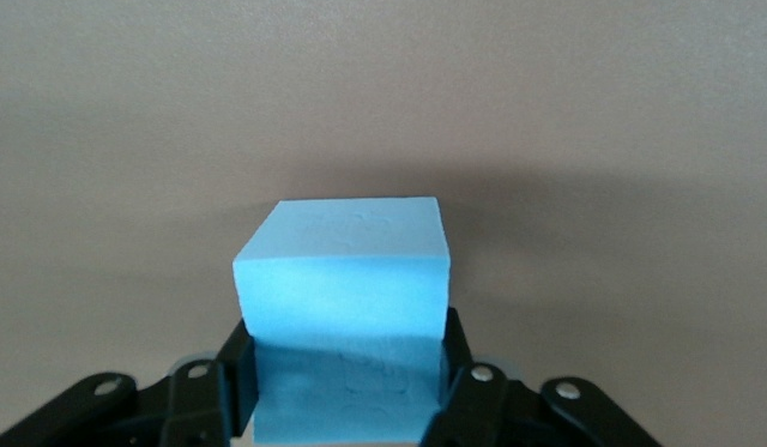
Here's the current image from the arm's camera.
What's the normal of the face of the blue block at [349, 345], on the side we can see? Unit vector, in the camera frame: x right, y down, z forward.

x=0.00, y=0.32, z=-0.95

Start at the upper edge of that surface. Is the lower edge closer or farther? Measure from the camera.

farther

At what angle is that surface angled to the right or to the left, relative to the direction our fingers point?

1° left

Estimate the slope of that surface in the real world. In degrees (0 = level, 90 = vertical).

1°

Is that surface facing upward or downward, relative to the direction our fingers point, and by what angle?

4° down

